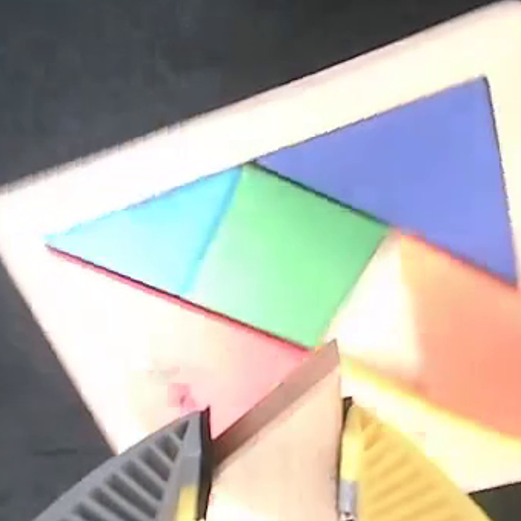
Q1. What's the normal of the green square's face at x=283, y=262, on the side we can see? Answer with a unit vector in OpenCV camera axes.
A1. (-0.04, 0.49, -0.87)

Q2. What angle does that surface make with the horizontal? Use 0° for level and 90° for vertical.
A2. 2 degrees

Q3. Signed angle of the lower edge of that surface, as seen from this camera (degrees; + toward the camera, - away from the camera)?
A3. -29

